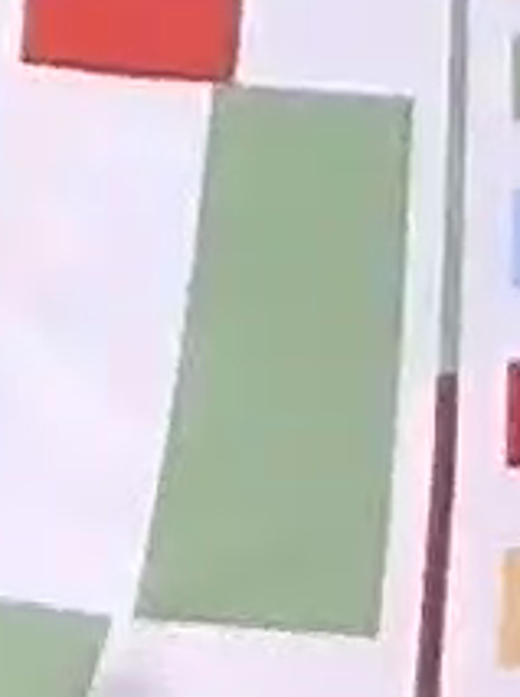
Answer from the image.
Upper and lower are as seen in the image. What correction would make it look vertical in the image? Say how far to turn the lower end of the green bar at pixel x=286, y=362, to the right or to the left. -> Turn it right by 4°.
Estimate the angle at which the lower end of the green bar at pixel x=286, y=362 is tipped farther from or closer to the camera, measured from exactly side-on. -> Closer by 30°.
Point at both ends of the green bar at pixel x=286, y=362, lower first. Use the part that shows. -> x=265, y=629 and x=302, y=90
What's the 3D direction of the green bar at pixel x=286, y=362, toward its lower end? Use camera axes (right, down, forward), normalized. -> x=-0.05, y=0.87, z=-0.49
